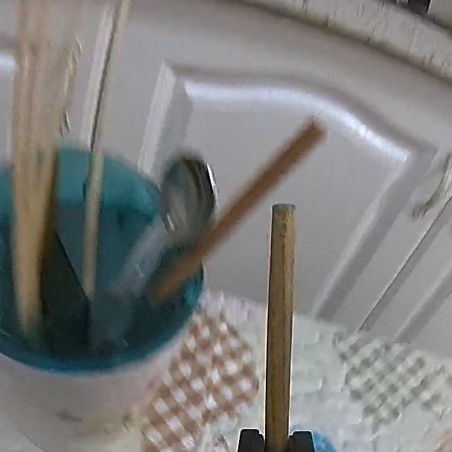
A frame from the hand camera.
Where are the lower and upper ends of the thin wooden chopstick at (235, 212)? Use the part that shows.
(154, 303) and (320, 126)
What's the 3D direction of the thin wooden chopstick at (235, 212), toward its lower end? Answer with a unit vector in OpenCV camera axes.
[-0.67, 0.73, 0.09]
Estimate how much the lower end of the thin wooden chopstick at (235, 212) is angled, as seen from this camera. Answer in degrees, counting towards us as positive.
-3
